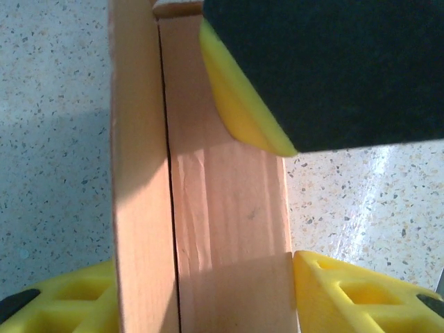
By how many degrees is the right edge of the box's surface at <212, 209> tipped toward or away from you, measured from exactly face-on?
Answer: 2° away
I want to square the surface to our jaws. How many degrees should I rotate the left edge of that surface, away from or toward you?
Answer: Turn it 5° away from me
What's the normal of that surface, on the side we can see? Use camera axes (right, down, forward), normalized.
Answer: x=0.06, y=-0.08, z=-0.99
